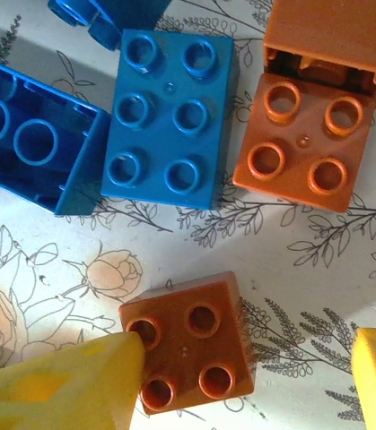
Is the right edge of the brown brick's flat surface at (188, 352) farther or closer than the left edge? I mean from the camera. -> Closer
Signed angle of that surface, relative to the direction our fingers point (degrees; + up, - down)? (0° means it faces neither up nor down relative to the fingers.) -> 26
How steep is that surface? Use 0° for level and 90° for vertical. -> 1 degree
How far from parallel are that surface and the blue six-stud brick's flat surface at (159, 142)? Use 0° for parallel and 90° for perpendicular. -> 1 degree
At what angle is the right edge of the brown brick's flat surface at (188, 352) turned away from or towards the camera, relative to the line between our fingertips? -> 4 degrees towards
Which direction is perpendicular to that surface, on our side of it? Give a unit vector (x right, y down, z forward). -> x=-0.23, y=-0.01, z=-0.97
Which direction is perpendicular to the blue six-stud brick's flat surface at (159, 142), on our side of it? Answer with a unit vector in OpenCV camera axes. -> x=-0.23, y=-0.03, z=-0.97
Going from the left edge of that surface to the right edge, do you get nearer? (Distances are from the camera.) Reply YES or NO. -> YES
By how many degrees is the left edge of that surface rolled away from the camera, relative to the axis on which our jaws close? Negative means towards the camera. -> 5
